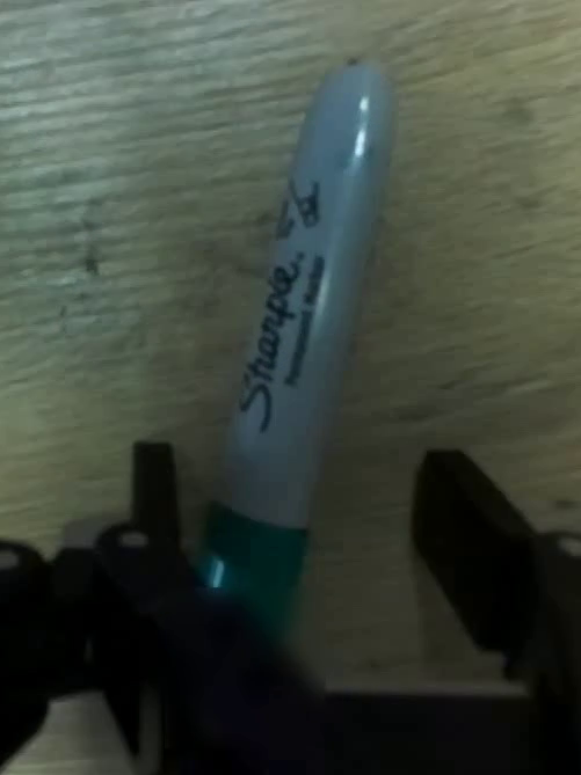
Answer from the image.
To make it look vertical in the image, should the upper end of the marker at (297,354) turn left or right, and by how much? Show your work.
Ends: upper (360,64); lower (240,623)
Result: turn it 12° left
